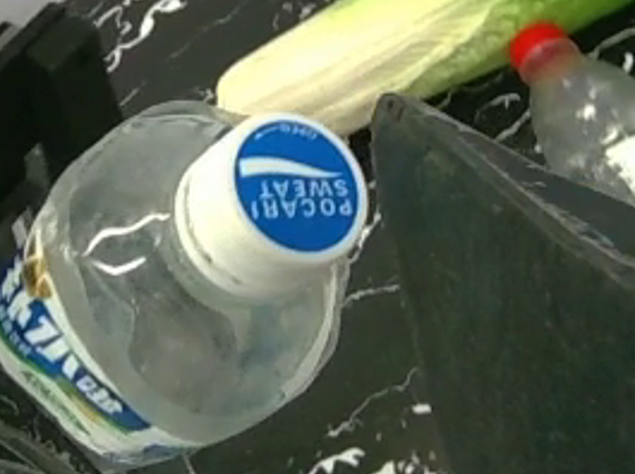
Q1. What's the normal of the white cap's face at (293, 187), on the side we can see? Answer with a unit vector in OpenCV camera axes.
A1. (0.40, -0.24, -0.89)

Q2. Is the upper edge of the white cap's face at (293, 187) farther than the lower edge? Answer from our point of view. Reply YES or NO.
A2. YES

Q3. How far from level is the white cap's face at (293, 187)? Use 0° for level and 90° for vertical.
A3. 47°.

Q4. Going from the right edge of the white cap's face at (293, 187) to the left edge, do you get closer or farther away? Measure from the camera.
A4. Closer.

